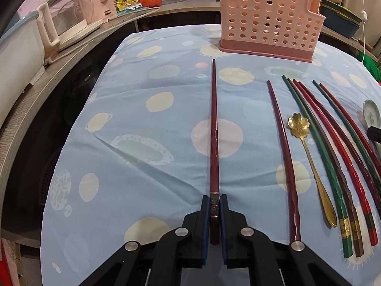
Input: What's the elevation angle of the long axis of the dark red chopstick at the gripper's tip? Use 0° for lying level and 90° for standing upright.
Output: 1 deg
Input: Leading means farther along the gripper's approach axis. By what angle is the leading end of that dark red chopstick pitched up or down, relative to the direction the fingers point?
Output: 45 deg up
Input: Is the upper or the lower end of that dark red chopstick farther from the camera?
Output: upper
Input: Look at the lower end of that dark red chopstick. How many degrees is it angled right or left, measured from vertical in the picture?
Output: 0 deg
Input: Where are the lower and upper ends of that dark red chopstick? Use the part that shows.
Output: (214, 245) and (213, 59)
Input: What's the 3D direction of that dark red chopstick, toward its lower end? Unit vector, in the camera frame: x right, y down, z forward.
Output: (-0.07, 0.83, -0.56)
